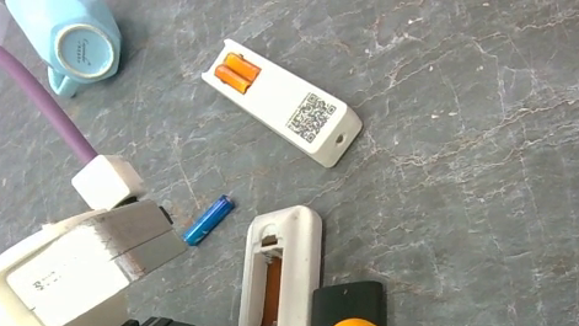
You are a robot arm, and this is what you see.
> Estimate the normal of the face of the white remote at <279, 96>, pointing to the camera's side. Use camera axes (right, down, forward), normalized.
(-0.61, -0.46, -0.64)
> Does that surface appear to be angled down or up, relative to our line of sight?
Up
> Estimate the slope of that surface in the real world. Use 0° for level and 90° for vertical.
1°
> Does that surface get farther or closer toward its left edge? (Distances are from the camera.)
Farther
